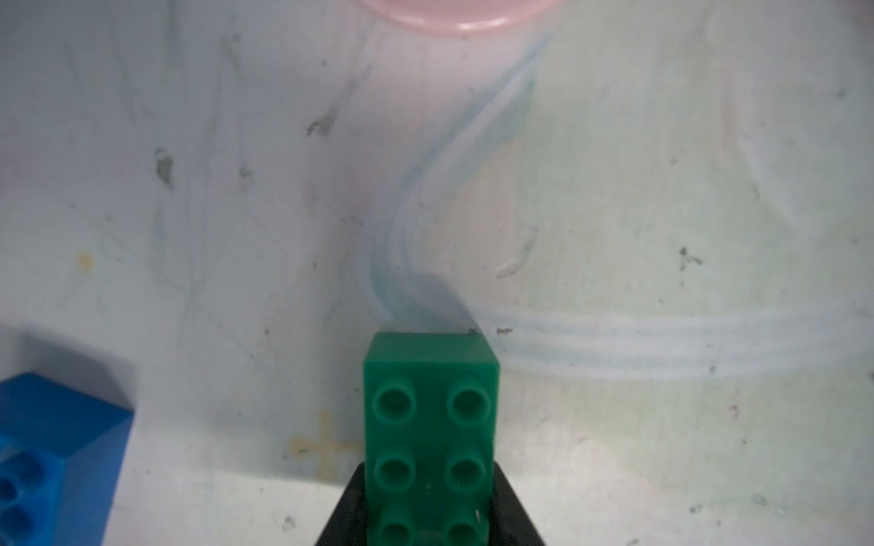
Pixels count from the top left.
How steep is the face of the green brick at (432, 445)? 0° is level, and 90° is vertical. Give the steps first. Normal (right, down, forward): x=0.04, y=0.07, z=-1.00
Up: x=0.03, y=0.15, z=-0.99
Result: 5 degrees
